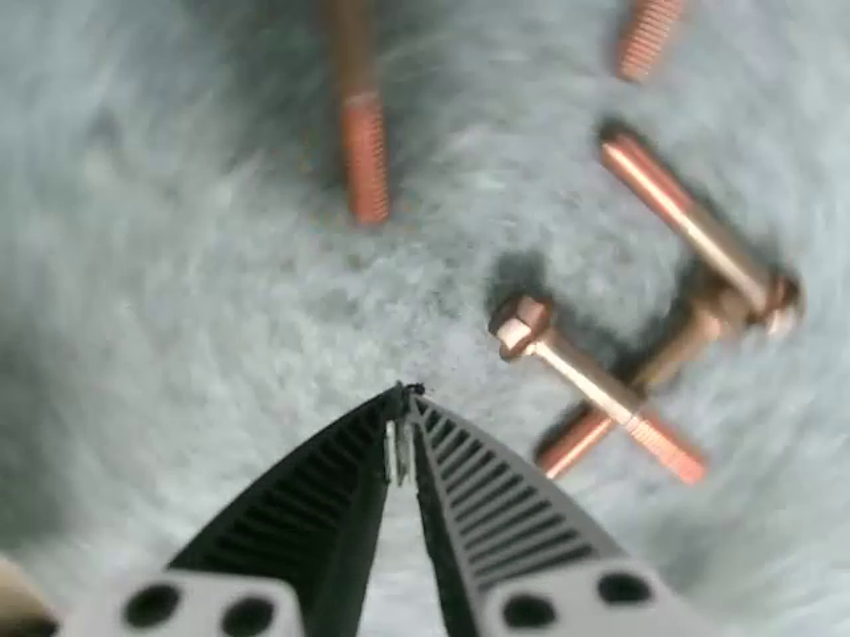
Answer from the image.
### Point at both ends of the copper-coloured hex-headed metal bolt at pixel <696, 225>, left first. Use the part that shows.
<601, 135> and <798, 323>

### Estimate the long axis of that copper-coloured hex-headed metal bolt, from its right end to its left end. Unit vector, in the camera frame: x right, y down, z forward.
x=-0.77, y=-0.58, z=-0.27

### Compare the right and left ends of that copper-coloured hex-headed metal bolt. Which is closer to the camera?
The left end.

